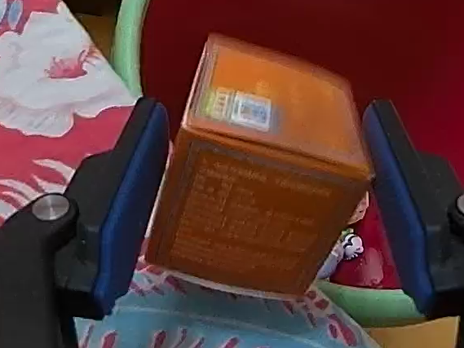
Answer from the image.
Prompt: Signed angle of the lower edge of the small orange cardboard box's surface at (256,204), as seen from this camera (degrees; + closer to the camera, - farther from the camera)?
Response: -42

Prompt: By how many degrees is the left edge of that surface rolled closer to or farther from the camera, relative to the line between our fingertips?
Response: 2 deg farther from the camera

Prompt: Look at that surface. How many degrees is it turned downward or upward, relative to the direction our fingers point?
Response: 1 deg downward

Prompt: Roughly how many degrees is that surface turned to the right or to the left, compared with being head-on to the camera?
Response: 4 deg to the left

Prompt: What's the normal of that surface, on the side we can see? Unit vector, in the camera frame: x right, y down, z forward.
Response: (-0.09, 0.61, -0.78)

